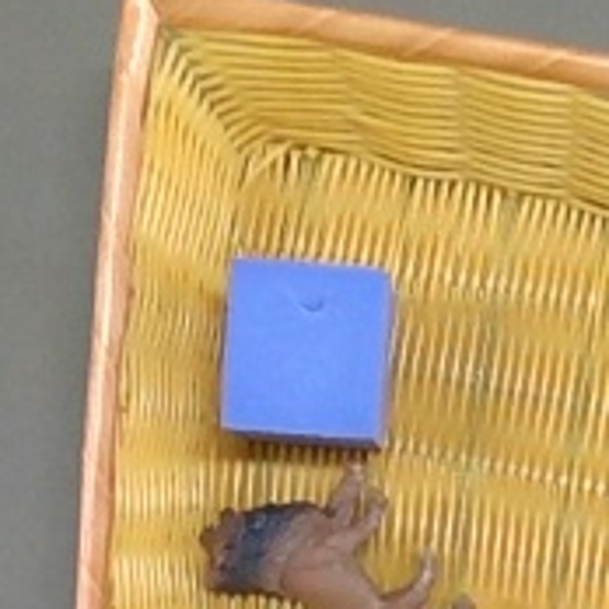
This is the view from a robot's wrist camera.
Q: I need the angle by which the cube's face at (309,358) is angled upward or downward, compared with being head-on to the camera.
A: Up by 9°
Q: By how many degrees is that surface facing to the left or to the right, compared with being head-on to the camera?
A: Left by 5°
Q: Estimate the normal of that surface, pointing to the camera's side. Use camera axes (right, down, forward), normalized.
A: [-0.09, -0.19, -0.98]
